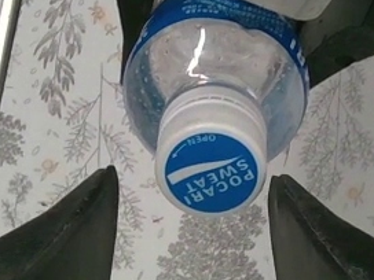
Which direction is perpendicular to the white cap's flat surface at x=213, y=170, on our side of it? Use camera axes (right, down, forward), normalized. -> [-0.02, 0.47, -0.88]
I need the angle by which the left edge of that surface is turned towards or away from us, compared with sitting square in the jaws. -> 0°
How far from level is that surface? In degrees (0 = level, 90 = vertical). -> 35°
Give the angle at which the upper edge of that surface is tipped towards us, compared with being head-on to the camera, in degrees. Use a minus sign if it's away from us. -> 31
